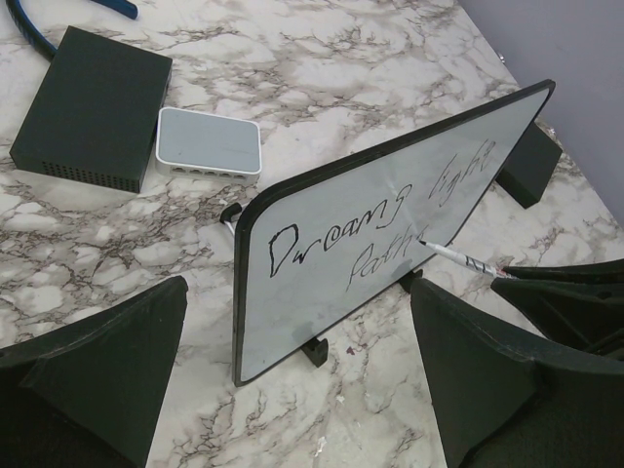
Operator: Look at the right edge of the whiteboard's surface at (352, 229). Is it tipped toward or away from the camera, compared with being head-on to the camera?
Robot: Away.
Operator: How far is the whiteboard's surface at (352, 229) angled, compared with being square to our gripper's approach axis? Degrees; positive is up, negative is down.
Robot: -6
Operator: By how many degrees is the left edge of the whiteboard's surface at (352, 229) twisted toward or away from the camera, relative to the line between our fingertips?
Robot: Toward by 38 deg.
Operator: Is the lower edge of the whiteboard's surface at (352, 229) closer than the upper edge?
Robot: No.
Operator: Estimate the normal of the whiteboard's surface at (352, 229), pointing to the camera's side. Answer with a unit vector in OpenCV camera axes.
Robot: [0.61, 0.65, -0.45]
